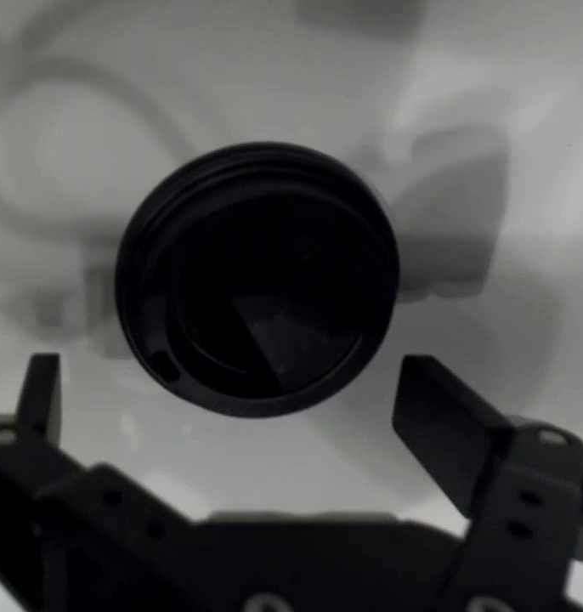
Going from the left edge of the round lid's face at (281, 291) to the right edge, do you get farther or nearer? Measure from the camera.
Farther
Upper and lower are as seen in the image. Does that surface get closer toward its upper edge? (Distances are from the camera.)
Yes
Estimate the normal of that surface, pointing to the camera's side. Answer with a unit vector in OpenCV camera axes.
(0.19, 0.42, -0.89)
